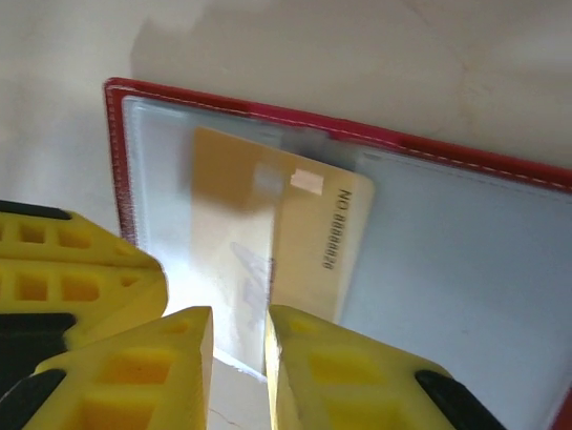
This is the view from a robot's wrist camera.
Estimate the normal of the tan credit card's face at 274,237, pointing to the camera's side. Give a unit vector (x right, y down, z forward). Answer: (-0.48, 0.41, -0.78)
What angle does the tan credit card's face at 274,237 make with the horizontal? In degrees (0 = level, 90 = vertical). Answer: 1°
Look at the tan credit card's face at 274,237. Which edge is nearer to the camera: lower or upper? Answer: upper
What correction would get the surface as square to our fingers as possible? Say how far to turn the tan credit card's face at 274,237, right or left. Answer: turn it right by 34°
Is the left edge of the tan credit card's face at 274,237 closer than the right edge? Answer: no
